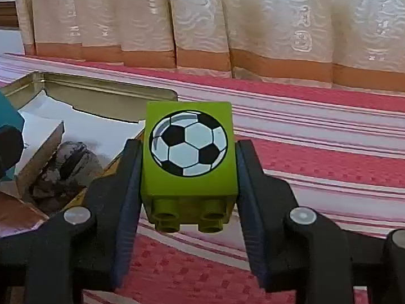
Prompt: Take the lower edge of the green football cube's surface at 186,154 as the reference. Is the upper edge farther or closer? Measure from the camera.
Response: farther

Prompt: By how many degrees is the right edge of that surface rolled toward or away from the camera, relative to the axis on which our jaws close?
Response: 1 deg toward the camera

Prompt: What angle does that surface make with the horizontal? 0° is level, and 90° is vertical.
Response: 29 deg

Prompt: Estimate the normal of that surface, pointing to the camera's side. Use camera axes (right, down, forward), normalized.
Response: x=0.02, y=-0.48, z=-0.88

